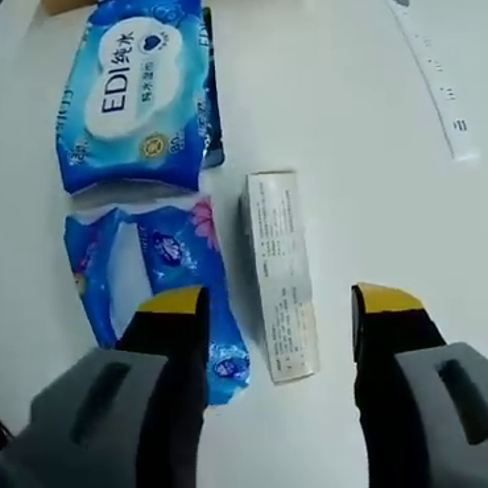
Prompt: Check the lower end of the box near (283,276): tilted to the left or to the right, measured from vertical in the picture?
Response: Right.

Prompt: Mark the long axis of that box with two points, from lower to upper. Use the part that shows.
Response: (300,379) and (266,172)

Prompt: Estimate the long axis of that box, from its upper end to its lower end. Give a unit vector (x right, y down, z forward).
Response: [0.14, 0.99, 0.01]

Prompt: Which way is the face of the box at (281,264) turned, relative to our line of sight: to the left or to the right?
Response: Right.

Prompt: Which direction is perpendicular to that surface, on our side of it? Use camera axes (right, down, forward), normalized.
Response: [0.13, -0.01, -0.99]

